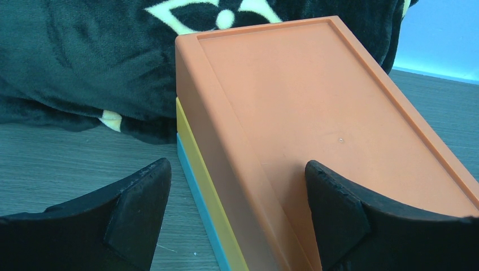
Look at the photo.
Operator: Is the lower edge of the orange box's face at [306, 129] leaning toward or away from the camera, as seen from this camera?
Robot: toward
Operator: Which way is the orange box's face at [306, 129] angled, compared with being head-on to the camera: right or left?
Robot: right
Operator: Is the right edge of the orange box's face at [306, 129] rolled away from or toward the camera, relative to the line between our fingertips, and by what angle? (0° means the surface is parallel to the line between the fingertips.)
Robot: away by 11 degrees
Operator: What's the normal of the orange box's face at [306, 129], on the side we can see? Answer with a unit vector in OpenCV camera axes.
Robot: [0.19, -0.49, -0.85]
